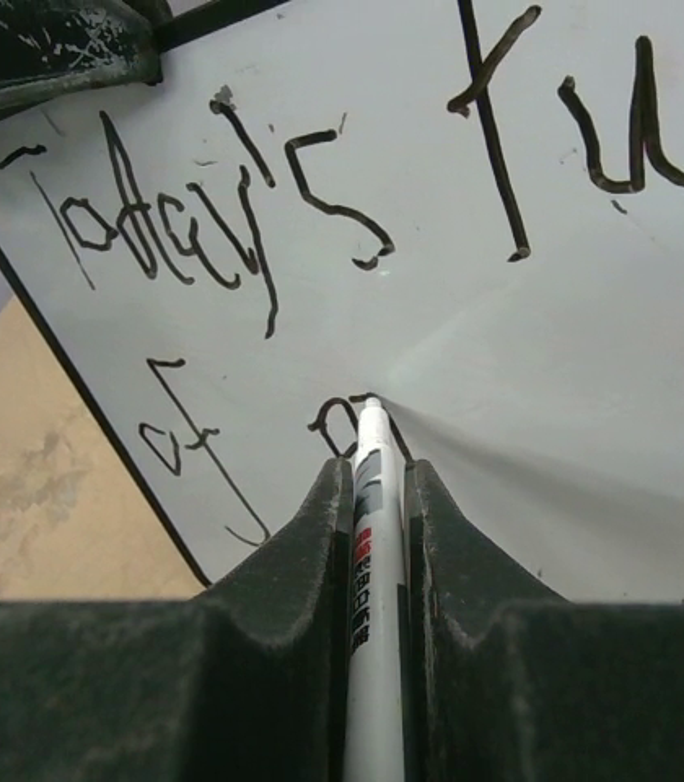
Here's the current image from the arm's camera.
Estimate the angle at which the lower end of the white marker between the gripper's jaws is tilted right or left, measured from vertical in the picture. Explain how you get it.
Ends: lower [374, 781]; upper [378, 400]
Result: left by 1 degree
